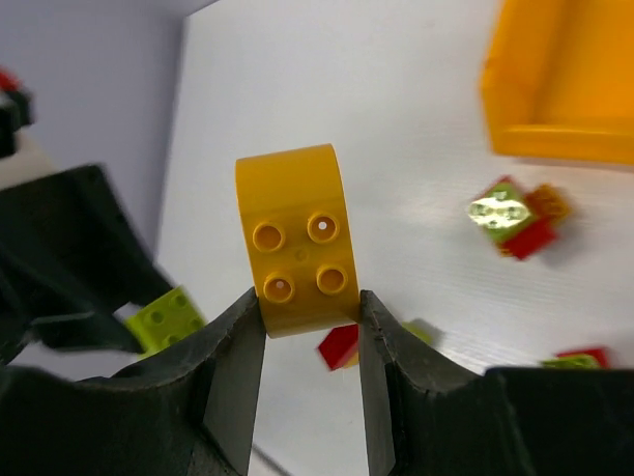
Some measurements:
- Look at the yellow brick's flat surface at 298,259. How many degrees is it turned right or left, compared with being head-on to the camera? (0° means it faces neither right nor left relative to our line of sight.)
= 0°.
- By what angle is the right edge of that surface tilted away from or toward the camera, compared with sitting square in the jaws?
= 5° away from the camera.
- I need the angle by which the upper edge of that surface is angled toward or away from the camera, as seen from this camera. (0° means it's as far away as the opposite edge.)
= 15° toward the camera.
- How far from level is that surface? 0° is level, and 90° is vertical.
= 49°.
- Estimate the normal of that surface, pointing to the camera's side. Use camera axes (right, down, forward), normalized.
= x=0.05, y=0.21, z=-0.98
